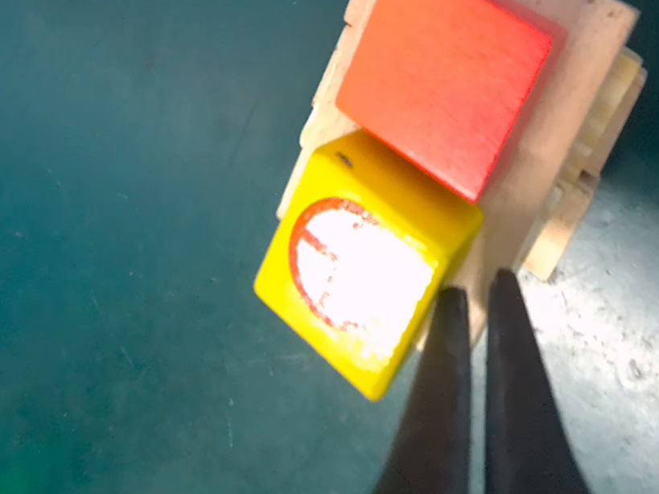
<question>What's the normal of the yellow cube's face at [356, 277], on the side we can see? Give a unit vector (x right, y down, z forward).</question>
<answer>(-0.52, 0.32, -0.80)</answer>
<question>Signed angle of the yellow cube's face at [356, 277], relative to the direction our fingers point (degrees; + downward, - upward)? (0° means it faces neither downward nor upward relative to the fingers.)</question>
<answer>-29</answer>
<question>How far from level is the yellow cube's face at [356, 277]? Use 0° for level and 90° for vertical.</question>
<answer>3°</answer>
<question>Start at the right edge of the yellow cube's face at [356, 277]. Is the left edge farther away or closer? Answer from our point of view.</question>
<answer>farther away</answer>
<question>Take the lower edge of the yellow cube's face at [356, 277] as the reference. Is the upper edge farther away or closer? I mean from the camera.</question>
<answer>closer</answer>
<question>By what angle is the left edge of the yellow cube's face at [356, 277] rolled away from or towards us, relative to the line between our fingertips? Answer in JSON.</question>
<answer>{"direction": "away", "degrees": 20}</answer>
